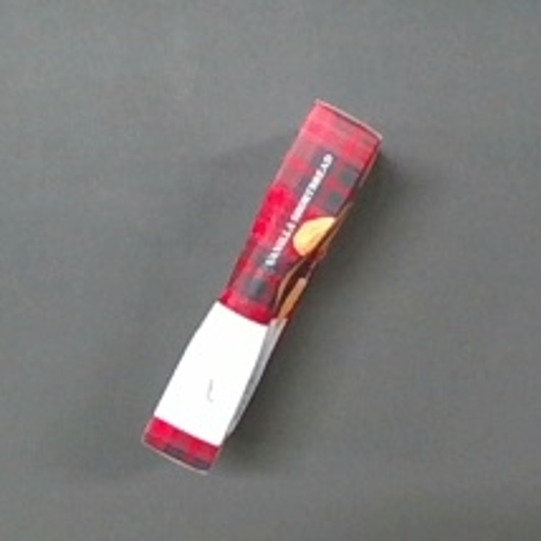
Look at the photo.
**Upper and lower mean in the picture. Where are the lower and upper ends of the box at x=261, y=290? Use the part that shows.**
x=173, y=461 and x=352, y=116

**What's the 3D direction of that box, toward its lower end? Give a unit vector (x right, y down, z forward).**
[-0.46, 0.89, 0.04]

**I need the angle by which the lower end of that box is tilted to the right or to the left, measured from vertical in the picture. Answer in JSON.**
{"direction": "left", "degrees": 27}

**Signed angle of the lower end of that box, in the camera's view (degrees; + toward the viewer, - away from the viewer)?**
-4

